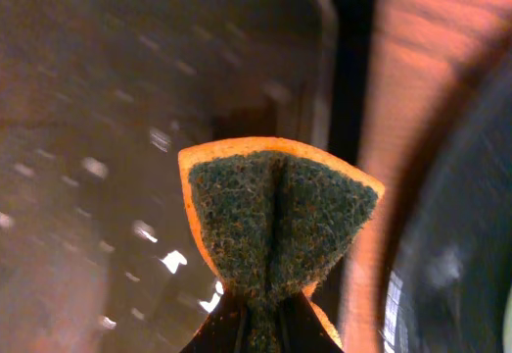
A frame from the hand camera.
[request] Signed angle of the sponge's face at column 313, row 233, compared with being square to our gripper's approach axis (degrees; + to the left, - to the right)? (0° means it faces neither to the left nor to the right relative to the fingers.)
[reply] -5
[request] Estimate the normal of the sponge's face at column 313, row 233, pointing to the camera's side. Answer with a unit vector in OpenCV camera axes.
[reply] x=0.05, y=-0.27, z=-0.96
